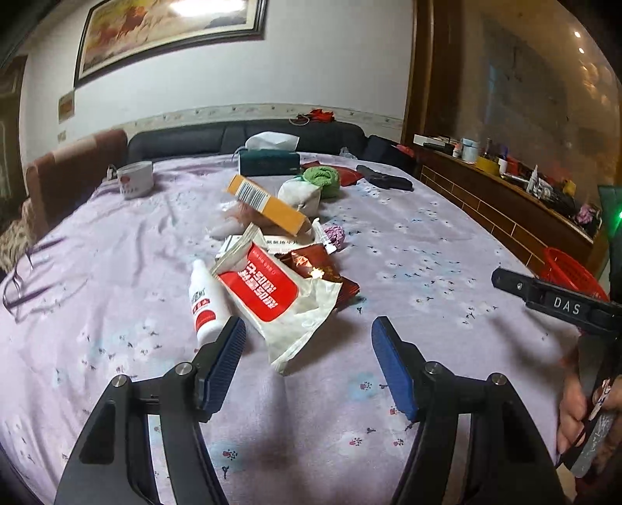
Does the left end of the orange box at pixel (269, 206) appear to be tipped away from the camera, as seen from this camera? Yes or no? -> yes
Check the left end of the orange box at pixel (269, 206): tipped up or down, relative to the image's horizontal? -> up
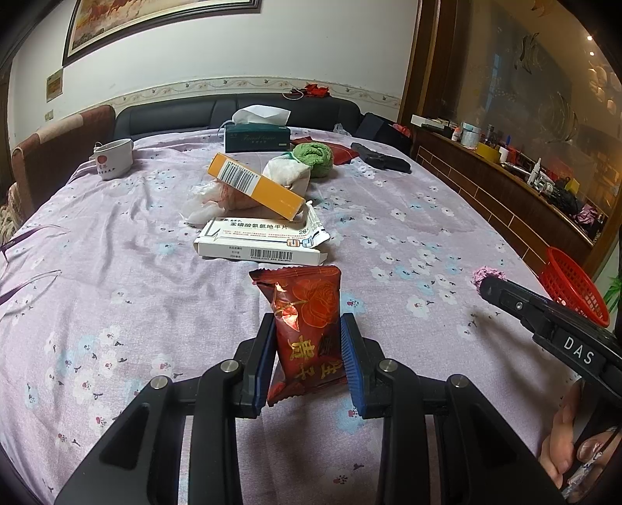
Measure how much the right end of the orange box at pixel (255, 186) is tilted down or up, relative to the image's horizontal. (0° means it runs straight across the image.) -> down by 30 deg
